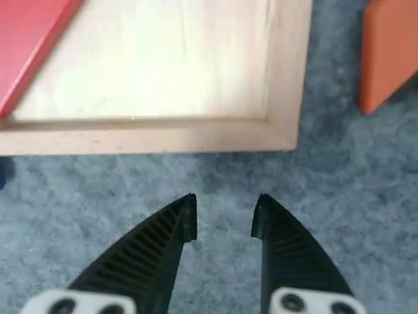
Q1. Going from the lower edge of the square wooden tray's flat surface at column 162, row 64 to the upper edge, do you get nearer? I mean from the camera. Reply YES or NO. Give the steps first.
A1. Normal (right, down, forward): x=0.00, y=0.43, z=-0.90
Result: YES

